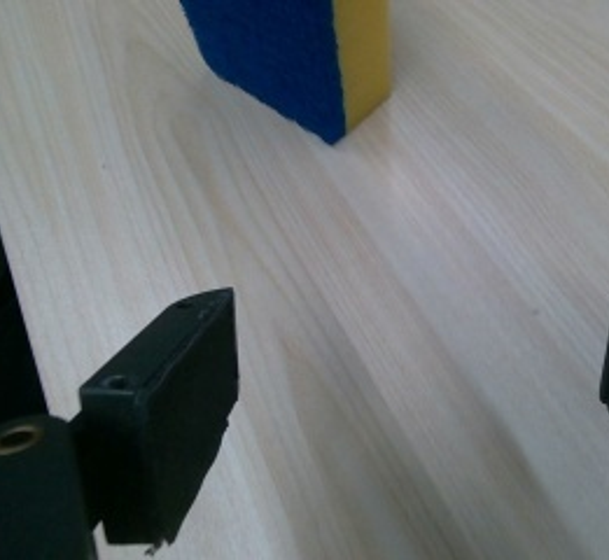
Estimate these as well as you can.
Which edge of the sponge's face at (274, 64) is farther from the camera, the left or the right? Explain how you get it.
Normal (right, down, forward): (-0.65, 0.70, -0.29)
Result: Left

